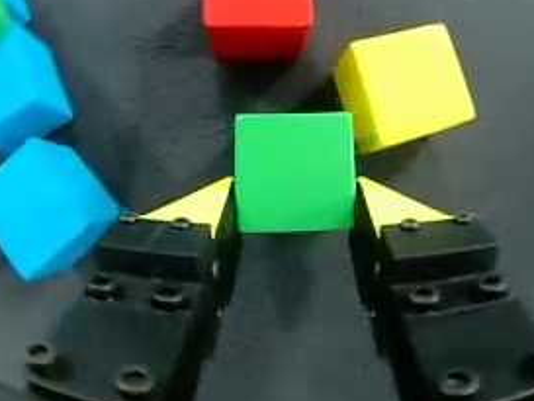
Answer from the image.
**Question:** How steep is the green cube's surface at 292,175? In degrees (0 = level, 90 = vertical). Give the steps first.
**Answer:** Normal (right, down, forward): [-0.05, 0.05, -1.00]
Up: [0.03, 0.04, -1.00]
Result: 4 deg.

